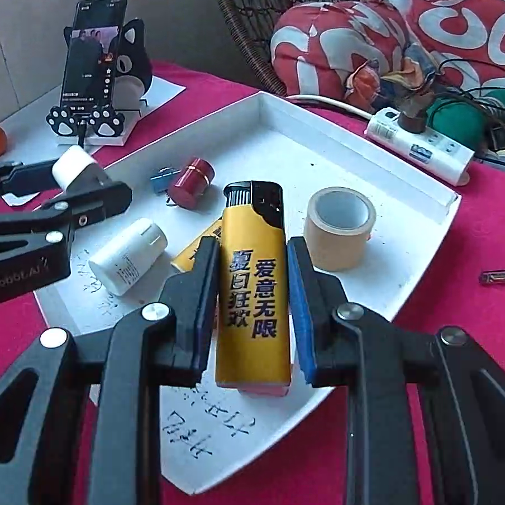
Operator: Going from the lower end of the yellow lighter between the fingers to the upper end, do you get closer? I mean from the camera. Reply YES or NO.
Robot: NO
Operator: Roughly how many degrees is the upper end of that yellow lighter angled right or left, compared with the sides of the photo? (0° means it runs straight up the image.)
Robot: Left by 2°
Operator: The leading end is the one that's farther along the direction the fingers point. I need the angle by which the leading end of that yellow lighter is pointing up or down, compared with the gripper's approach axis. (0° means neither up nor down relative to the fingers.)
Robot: Up by 36°
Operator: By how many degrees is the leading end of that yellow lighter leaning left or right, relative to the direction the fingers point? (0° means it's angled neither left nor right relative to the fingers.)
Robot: Left by 3°
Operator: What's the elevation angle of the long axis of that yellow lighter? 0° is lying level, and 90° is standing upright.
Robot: 11°
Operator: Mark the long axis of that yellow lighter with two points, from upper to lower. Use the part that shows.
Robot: (248, 181) and (257, 396)
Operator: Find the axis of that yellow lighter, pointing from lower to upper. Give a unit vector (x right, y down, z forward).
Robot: [-0.04, -0.92, 0.40]
